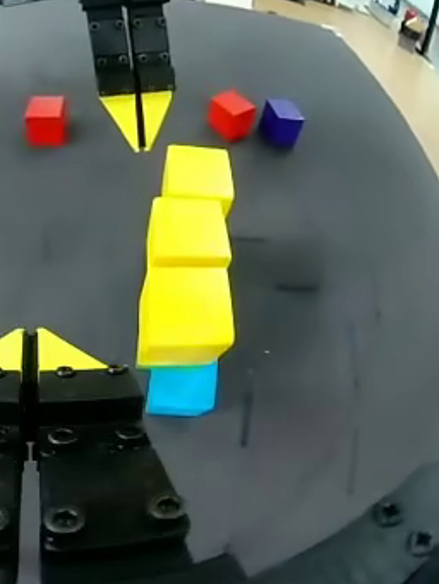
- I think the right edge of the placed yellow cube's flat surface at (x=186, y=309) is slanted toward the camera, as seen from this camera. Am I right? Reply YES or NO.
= NO
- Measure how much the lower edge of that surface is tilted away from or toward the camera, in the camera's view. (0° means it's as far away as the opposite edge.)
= Toward by 23°
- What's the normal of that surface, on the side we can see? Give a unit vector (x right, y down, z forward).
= x=0.28, y=-0.43, z=-0.86
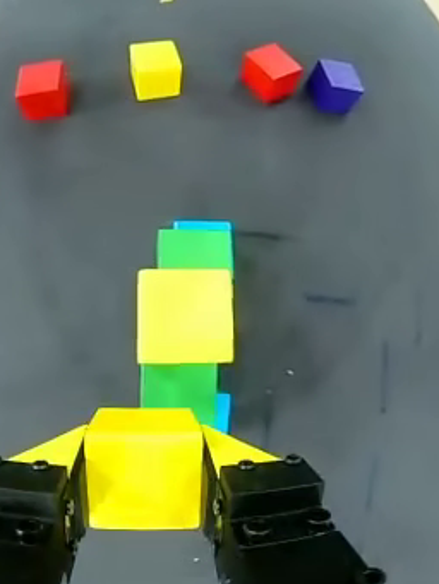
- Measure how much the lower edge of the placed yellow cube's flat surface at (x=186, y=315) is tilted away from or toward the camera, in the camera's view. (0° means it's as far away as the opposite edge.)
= Toward by 7°
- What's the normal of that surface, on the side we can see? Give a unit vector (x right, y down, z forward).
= x=0.18, y=-0.19, z=-0.97
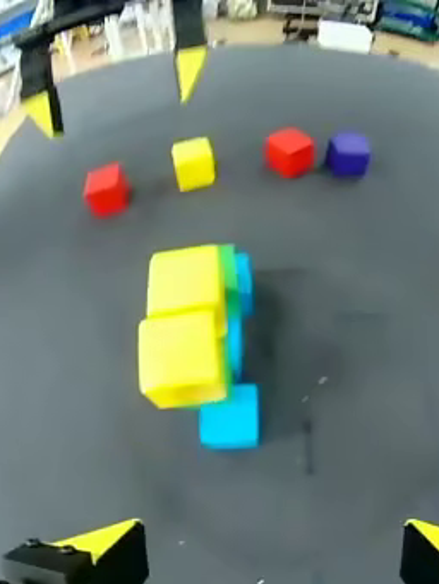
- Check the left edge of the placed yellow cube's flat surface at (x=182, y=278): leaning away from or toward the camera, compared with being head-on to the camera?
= Away
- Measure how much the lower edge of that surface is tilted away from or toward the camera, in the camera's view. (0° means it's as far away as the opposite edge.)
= Toward by 35°
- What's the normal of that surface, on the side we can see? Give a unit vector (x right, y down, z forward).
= x=-0.11, y=-0.53, z=-0.84
